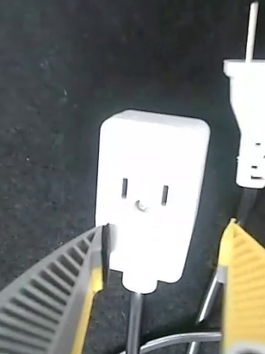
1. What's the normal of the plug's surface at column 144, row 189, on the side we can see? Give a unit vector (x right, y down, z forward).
[-0.17, 0.30, -0.94]
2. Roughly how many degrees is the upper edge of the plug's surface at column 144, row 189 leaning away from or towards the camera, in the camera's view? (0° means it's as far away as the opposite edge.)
19 degrees towards.
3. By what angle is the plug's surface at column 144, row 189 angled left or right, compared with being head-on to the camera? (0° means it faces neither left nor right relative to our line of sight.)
9 degrees left.
